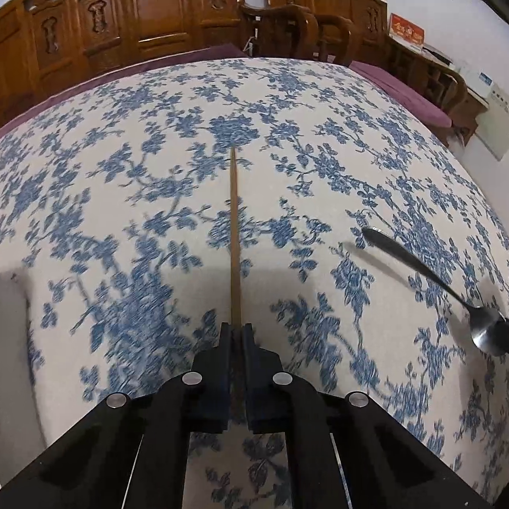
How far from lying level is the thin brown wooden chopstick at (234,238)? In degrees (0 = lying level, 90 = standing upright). 0 deg.
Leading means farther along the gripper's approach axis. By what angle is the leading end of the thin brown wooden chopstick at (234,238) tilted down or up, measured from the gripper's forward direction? 49 deg up.
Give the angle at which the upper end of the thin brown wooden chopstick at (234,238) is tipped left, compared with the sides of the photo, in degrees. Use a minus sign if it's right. 1
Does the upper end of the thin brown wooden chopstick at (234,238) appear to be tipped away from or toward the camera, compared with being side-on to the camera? Away from the camera.
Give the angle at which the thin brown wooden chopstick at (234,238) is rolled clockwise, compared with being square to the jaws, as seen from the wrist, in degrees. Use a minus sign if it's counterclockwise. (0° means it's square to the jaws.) -2
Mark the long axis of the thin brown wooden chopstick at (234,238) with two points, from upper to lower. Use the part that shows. (232,147) and (237,330)
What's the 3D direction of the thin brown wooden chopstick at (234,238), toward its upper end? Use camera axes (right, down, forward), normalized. (-0.06, -0.88, 0.48)
